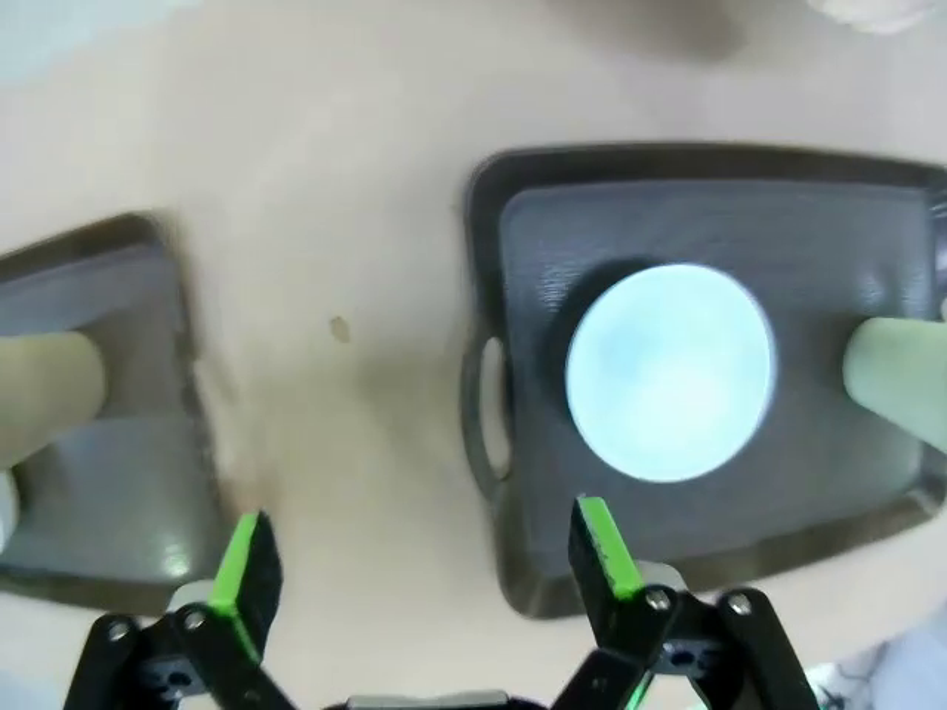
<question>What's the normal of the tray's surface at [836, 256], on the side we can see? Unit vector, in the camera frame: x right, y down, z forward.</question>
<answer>[0.02, 0.15, -0.99]</answer>
